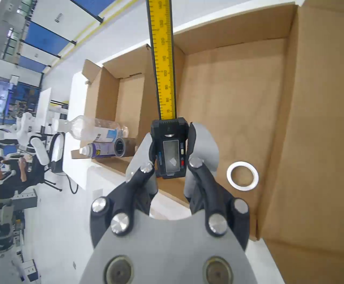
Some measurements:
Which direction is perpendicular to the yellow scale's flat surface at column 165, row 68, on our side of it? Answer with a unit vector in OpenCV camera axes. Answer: [0.08, 0.54, -0.84]
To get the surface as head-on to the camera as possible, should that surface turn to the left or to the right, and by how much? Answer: turn it 2° left
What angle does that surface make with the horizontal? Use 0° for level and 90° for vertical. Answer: 51°
